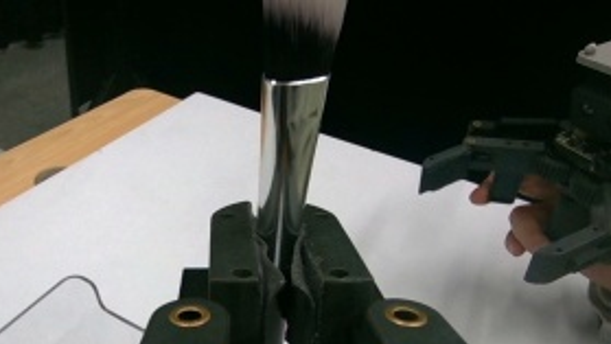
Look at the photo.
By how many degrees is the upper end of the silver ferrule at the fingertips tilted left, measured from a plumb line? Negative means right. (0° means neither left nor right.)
3
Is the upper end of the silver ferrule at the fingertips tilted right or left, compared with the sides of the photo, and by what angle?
right by 7 degrees
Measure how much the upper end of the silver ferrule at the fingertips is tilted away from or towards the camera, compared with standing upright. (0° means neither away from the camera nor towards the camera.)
away by 5 degrees
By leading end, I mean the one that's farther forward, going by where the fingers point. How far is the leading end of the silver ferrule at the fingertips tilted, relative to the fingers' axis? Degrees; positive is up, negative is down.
-71
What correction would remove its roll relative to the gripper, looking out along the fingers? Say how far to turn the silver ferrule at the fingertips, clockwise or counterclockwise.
turn it counterclockwise by 3 degrees
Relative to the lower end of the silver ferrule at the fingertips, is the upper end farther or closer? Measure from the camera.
closer
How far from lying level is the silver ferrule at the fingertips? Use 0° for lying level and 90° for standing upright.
84 degrees
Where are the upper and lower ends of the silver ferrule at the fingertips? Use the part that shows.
(x=297, y=73) and (x=274, y=265)
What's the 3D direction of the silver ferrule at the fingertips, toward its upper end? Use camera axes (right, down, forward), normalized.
x=0.12, y=-0.90, z=-0.43
